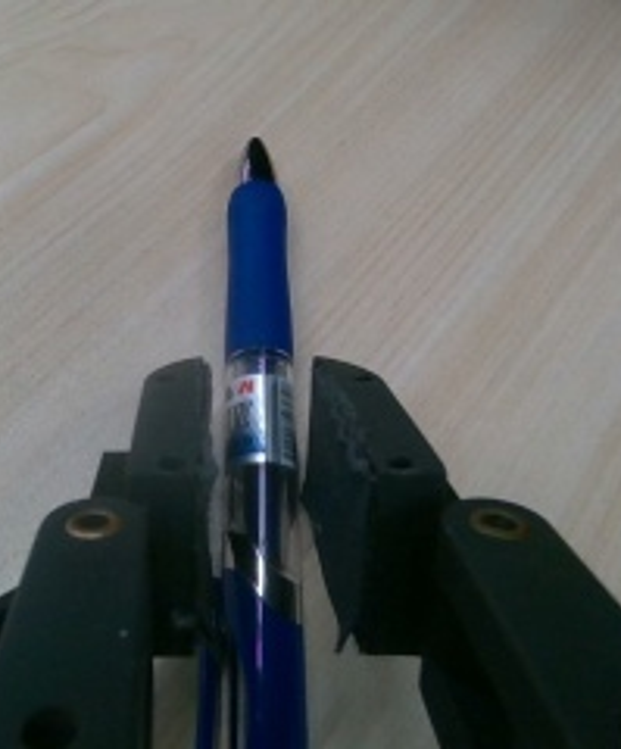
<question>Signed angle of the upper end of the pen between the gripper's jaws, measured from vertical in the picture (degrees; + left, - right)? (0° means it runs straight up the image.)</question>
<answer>1</answer>
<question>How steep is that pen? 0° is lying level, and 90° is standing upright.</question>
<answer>1°</answer>
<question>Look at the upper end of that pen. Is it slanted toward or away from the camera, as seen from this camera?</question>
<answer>Away</answer>
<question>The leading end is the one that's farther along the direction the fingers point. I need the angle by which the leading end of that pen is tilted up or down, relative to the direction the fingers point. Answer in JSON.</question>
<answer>{"direction": "up", "degrees": 42}</answer>
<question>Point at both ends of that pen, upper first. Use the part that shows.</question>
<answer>(252, 138) and (268, 747)</answer>
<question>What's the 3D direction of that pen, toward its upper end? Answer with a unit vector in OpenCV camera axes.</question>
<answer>x=-0.06, y=-0.86, z=0.50</answer>
